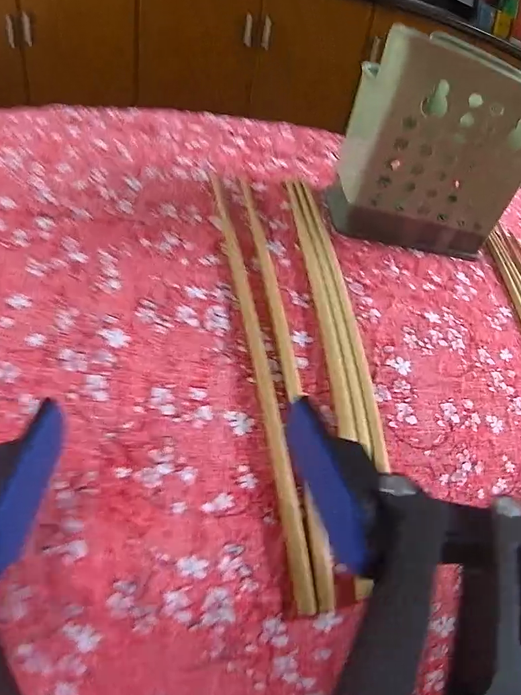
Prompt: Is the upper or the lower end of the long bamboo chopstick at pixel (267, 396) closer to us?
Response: lower

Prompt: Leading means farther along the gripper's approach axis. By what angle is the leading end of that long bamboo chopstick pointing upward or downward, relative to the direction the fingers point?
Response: up by 34 degrees

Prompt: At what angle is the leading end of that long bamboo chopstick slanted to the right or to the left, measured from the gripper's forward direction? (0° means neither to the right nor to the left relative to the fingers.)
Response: left by 5 degrees

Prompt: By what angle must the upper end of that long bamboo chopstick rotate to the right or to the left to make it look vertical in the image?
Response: turn it right by 12 degrees

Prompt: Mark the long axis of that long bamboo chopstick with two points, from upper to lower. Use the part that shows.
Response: (212, 175) and (306, 615)

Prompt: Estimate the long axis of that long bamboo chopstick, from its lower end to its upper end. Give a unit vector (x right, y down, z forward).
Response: [-0.20, -0.82, 0.53]

